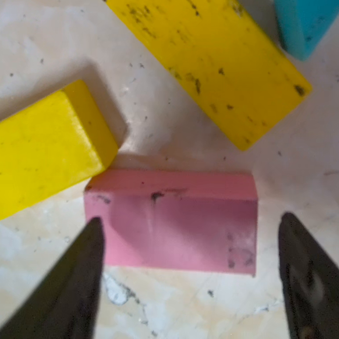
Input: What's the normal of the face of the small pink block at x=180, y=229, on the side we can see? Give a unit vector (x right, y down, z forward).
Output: [-0.12, 0.47, -0.88]
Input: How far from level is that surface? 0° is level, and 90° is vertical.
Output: 0 deg.
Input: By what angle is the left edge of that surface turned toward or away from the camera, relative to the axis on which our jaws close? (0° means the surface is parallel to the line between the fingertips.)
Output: 4 deg away.
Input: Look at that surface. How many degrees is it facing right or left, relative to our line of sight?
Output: 6 deg left.
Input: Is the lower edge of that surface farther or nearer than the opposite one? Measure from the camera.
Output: Farther.
